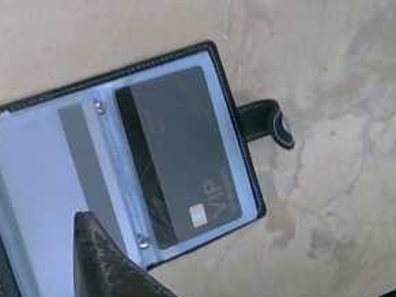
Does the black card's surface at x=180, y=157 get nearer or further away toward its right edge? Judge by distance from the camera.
further away
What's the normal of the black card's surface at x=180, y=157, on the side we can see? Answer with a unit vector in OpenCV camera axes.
(0.55, -0.03, -0.83)
